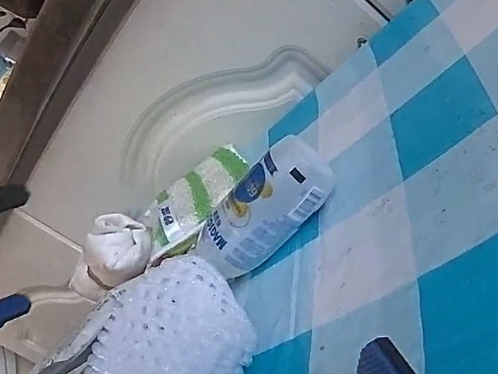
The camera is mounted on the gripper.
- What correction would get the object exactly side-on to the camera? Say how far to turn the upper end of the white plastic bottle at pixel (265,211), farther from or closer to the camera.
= Turn it farther from the camera by 21 degrees.
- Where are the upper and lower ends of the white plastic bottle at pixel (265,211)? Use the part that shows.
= (318,153) and (211,268)
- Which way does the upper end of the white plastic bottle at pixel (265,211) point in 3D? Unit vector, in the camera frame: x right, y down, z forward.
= x=0.63, y=-0.70, z=-0.33
